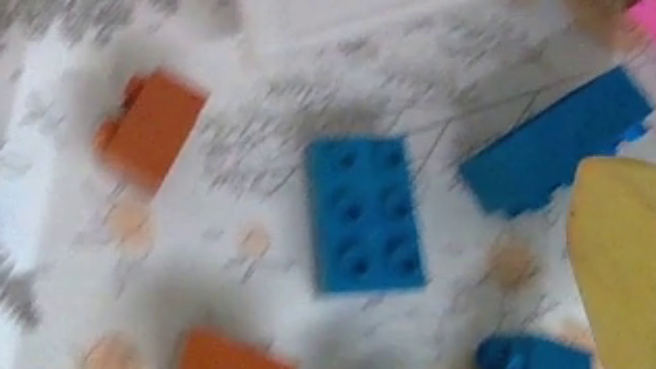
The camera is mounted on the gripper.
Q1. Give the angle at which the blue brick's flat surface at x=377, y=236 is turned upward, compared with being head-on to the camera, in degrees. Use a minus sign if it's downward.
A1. 8

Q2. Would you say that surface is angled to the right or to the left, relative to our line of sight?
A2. to the right

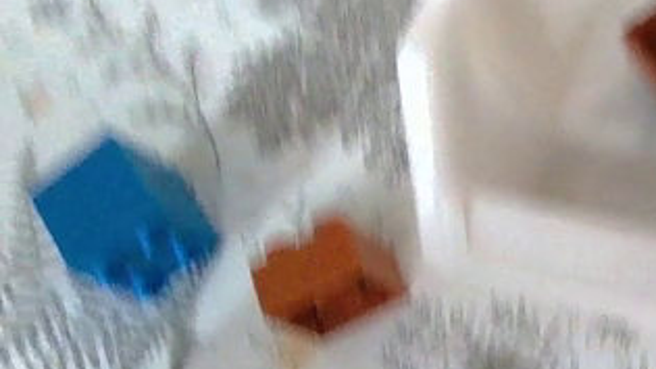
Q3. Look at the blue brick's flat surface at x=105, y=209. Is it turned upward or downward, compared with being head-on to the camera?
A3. upward

